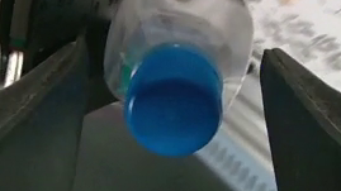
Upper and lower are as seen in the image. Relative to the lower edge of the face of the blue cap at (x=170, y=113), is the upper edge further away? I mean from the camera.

Nope.

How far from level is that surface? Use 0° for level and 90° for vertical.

43°.

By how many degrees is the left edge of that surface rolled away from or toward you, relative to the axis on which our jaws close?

Away by 4°.

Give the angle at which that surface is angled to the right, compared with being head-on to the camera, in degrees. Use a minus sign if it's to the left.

-6

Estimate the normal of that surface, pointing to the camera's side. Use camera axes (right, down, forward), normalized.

[-0.09, 0.44, -0.89]

